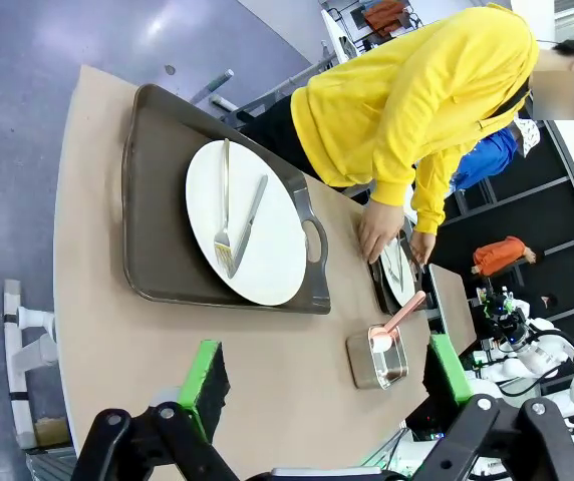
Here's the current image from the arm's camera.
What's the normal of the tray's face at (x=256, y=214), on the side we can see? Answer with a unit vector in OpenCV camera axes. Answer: [0.74, -0.33, -0.59]
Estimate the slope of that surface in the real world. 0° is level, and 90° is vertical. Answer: 5°
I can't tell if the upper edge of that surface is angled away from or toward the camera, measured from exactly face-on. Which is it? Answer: Away
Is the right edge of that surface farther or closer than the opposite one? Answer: Farther
